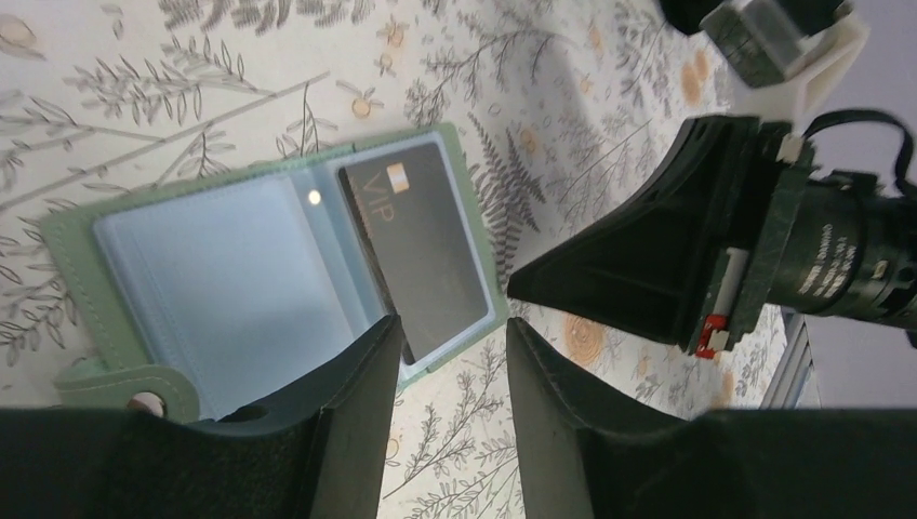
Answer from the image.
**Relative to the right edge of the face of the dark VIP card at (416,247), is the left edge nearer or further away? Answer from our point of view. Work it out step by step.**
Normal (right, down, forward): [0.68, -0.06, -0.73]
Result: Nearer

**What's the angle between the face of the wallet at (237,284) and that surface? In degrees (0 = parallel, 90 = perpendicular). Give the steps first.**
Normal (right, down, forward): [0.58, -0.12, -0.81]
Other normal: [0.68, -0.06, -0.73]
Result: 8 degrees

